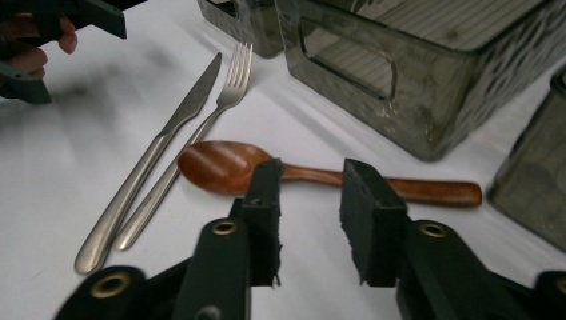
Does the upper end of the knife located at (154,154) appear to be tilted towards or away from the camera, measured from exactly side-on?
away

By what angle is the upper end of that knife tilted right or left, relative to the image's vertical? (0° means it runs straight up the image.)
35 degrees right

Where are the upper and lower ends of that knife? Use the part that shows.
(222,56) and (74,270)

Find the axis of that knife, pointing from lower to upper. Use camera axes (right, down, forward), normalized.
(0.29, -0.78, 0.56)

